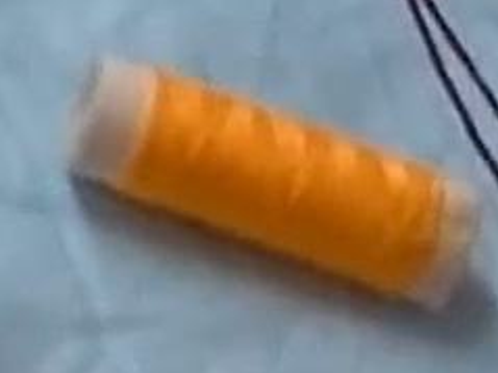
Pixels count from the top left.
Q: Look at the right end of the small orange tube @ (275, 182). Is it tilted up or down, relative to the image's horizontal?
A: down
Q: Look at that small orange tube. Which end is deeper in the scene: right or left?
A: right
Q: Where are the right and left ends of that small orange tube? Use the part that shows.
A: (469, 260) and (79, 107)
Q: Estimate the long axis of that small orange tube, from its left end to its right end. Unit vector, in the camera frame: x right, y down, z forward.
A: (0.91, 0.35, 0.24)
